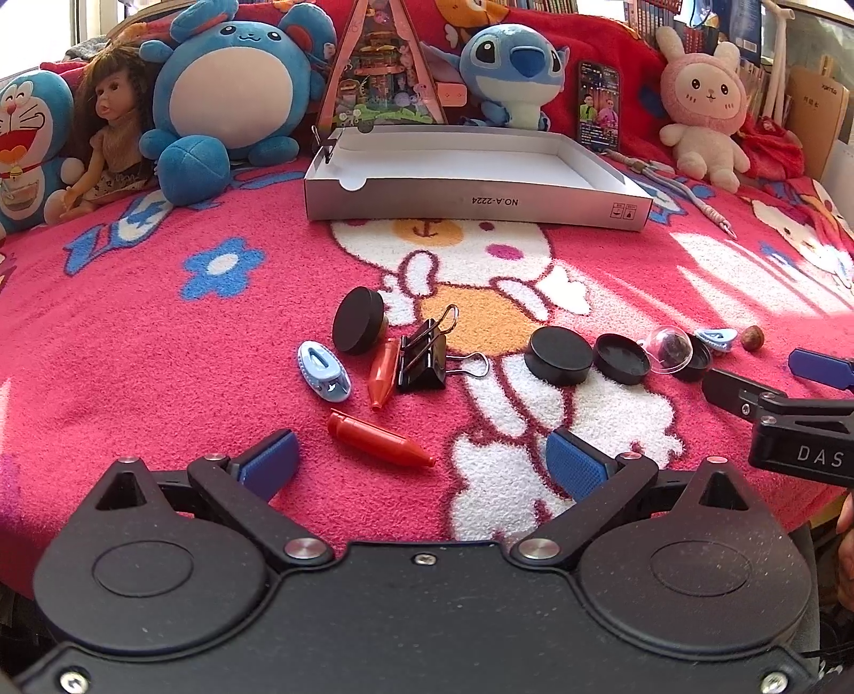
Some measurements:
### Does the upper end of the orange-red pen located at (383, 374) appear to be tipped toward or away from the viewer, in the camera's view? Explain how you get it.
Ends: upper (391, 337); lower (375, 410)
Axis, lower to upper (right, down, forward): [0.07, -0.64, 0.77]
Result: away from the viewer

